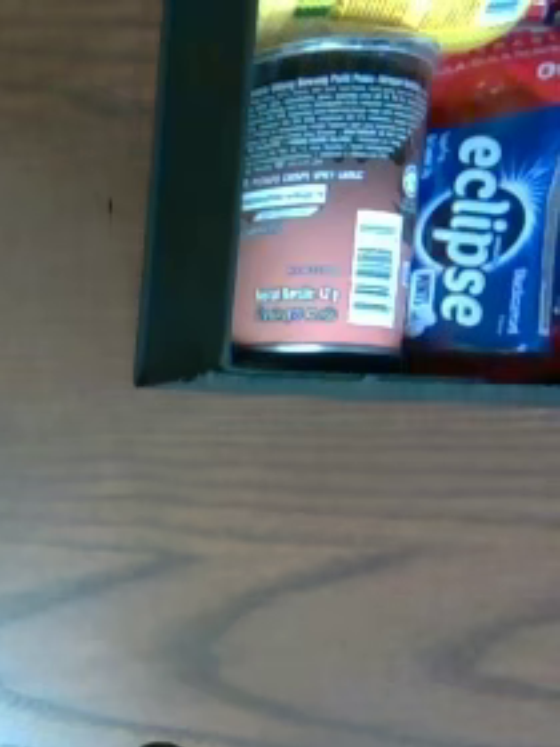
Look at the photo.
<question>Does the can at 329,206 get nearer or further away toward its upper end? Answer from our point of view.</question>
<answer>Further away</answer>
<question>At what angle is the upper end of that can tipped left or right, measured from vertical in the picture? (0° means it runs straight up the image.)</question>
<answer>5 degrees right</answer>
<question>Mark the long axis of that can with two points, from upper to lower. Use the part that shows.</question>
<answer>346,32 and 315,364</answer>
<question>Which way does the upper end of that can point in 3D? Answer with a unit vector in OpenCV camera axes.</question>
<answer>x=0.05, y=-0.99, z=0.10</answer>
